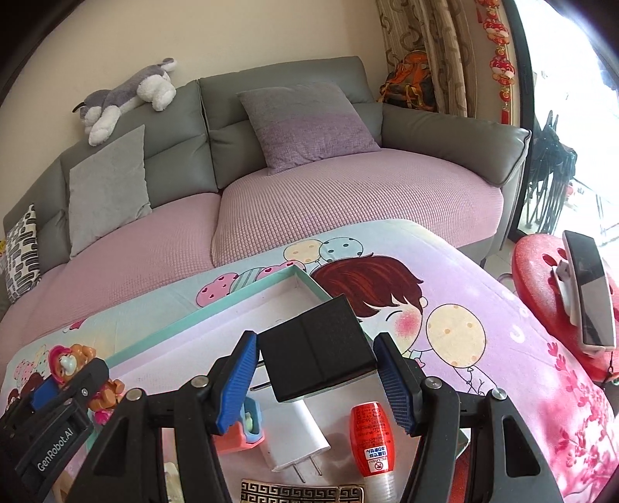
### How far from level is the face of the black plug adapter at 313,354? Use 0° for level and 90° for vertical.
17 deg.

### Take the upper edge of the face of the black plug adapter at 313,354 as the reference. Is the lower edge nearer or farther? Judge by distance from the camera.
Nearer.

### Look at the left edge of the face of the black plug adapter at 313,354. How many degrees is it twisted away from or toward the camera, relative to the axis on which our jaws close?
10 deg away.

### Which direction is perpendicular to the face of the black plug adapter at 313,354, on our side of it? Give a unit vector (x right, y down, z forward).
x=-0.18, y=-0.62, z=-0.77

